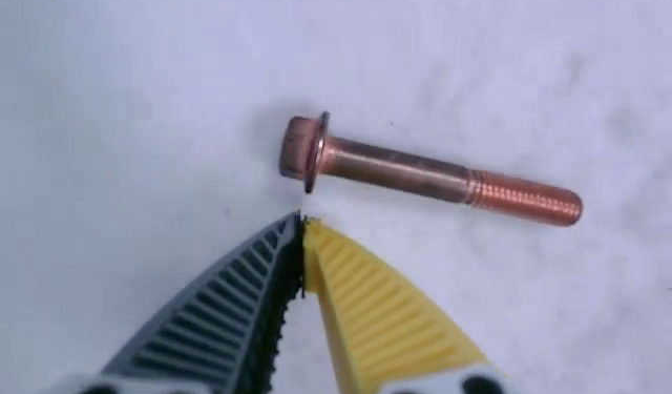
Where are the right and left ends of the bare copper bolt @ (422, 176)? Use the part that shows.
(582, 211) and (281, 145)
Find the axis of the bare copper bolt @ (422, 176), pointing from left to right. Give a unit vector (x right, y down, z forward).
(0.98, 0.21, 0.02)
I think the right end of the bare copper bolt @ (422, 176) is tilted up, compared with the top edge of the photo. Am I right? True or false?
false
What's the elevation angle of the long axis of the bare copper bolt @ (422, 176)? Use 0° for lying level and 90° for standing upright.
3°
